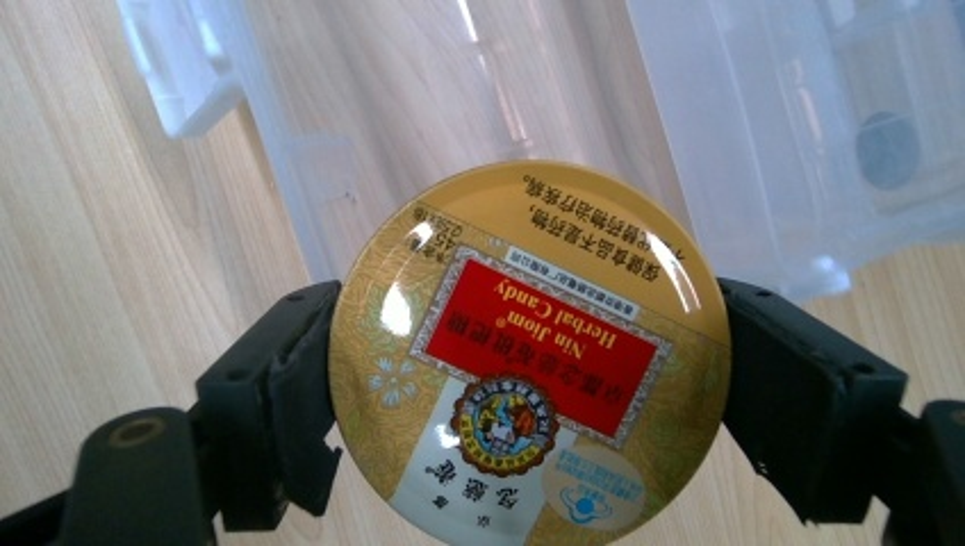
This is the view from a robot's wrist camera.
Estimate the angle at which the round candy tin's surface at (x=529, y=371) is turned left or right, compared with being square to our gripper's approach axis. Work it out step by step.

Normal (right, down, forward): x=0.00, y=0.07, z=-1.00
Fingers: x=-0.01, y=-0.29, z=0.96
Result: 0°

